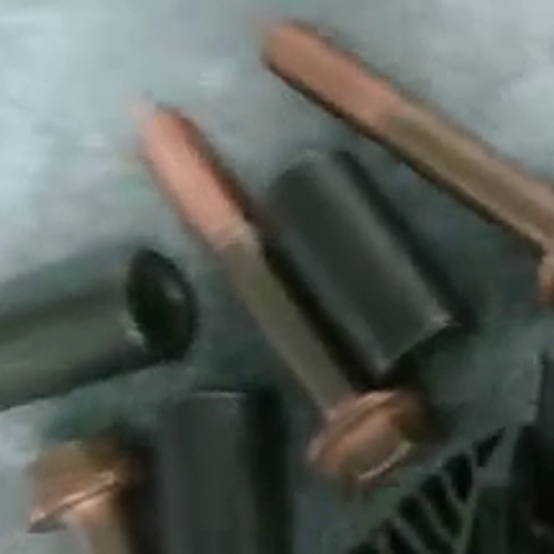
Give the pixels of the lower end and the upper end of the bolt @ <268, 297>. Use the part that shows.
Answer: <385, 474> and <145, 110>
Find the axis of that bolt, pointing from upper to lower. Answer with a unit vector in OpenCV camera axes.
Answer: x=0.45, y=0.72, z=-0.53
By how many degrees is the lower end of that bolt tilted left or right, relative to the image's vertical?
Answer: Right by 33°.
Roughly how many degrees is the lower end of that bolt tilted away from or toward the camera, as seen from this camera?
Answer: Toward by 32°.
